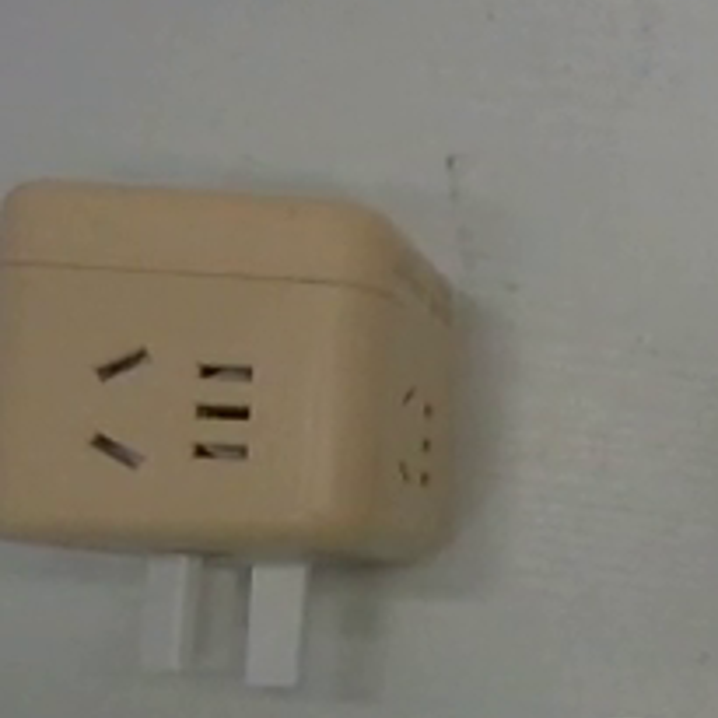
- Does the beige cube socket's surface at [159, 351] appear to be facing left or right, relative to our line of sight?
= left
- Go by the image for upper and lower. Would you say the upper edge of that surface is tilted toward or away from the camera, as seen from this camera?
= away from the camera
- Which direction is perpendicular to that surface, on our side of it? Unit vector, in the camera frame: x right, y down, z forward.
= [-0.24, -0.18, -0.95]
